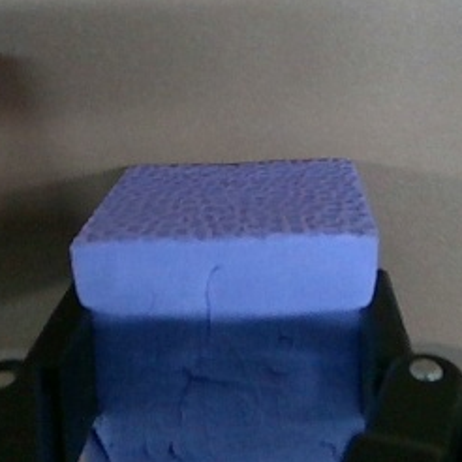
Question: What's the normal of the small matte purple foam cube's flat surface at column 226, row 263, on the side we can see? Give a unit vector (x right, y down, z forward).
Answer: (-0.08, 0.37, -0.93)

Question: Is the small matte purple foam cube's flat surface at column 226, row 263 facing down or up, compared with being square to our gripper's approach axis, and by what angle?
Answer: 0°

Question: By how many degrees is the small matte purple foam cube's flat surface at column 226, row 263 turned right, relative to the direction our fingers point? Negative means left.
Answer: -2

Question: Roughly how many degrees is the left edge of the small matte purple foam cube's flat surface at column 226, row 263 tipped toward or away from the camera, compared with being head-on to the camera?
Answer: away by 5°

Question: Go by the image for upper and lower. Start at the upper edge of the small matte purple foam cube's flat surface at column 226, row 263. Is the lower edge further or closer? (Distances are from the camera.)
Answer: further

